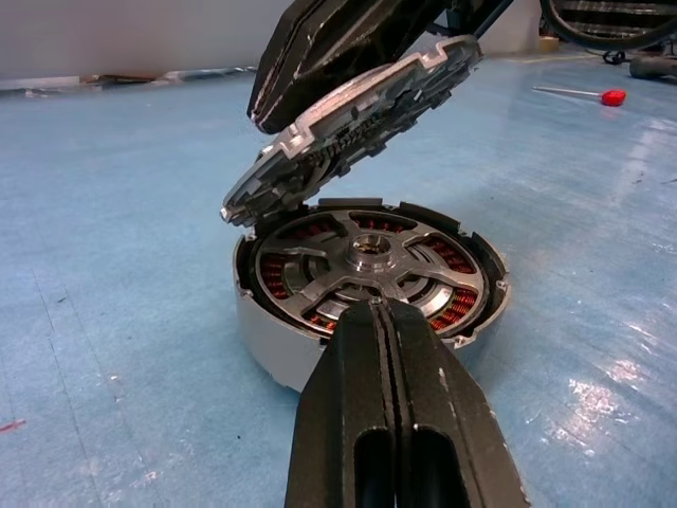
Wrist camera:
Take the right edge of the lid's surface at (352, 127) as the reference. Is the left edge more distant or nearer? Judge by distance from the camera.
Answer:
nearer
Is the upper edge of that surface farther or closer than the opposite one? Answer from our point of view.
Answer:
closer
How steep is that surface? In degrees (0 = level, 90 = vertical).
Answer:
51°
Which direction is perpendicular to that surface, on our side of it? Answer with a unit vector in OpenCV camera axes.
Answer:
(0.53, 0.84, -0.07)
